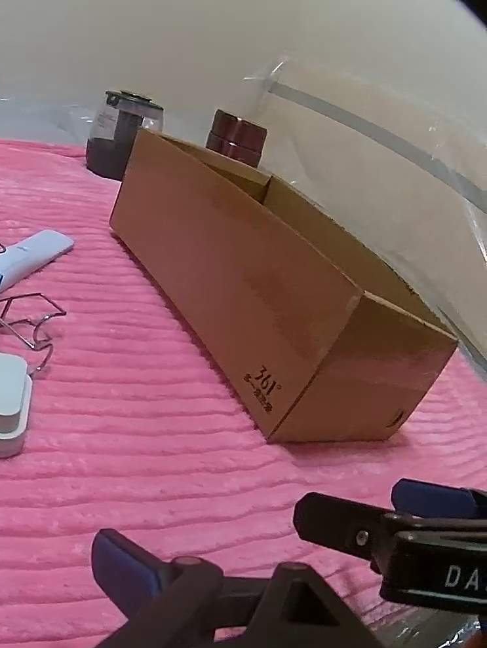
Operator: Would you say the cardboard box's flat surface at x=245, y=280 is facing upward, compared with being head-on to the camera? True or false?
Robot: True
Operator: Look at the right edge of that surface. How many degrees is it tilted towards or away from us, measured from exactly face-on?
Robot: 45° towards us
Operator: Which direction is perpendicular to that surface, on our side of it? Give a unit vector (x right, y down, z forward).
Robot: x=-0.71, y=-0.09, z=-0.70
